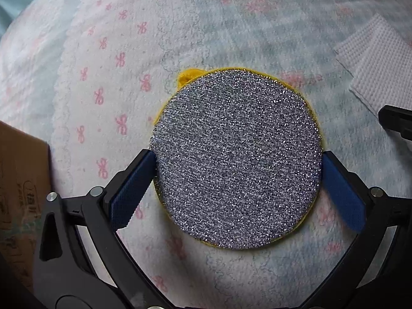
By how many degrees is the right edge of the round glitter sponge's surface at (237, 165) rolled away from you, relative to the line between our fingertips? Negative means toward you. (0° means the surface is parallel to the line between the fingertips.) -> -2
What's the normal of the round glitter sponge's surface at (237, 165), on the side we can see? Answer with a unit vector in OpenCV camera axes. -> x=-0.19, y=-0.03, z=-0.98
